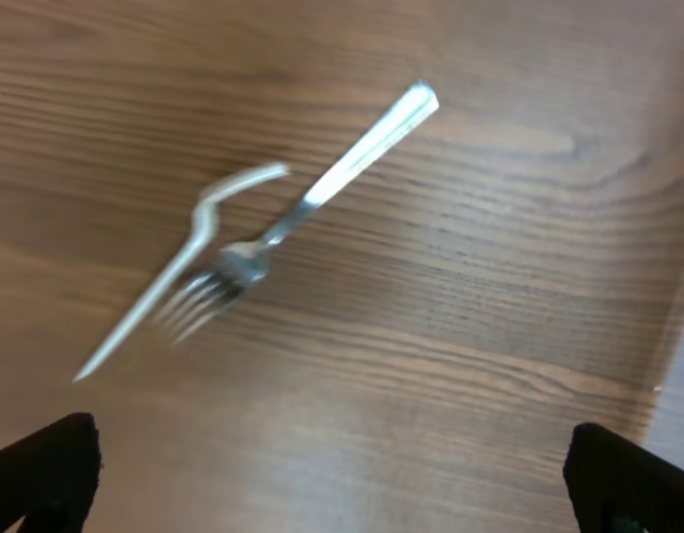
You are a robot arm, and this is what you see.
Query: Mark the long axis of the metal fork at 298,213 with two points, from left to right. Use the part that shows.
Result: 166,336 and 432,90
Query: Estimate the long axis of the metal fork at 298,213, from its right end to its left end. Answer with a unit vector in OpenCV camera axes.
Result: x=-0.74, y=0.66, z=0.13
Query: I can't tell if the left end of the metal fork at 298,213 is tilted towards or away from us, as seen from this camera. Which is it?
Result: away
